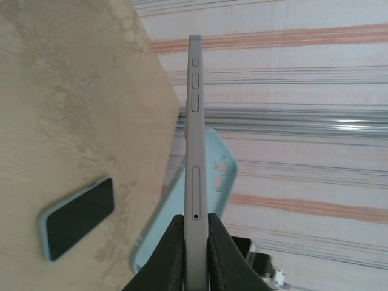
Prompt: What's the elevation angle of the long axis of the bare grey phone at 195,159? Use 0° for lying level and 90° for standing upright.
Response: 11 degrees

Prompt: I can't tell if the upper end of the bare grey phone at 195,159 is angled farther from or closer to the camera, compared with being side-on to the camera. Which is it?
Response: farther

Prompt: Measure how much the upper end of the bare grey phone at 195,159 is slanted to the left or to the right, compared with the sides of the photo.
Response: 0 degrees

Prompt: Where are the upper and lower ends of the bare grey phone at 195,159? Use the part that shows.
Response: 195,35 and 195,290

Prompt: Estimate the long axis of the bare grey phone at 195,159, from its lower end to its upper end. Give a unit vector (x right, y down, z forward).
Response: (0.00, -0.86, 0.52)

